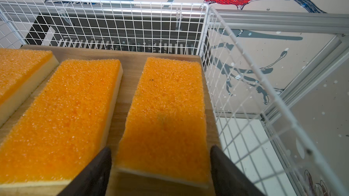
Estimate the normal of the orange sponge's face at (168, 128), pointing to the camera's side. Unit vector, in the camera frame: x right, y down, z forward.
[0.09, -0.60, -0.79]

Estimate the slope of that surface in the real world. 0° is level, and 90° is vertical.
1 degree

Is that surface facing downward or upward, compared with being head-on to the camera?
Upward

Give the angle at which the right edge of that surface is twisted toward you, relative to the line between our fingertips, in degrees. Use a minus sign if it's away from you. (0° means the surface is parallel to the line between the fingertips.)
-1

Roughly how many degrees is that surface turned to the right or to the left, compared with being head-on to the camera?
To the right by 4 degrees

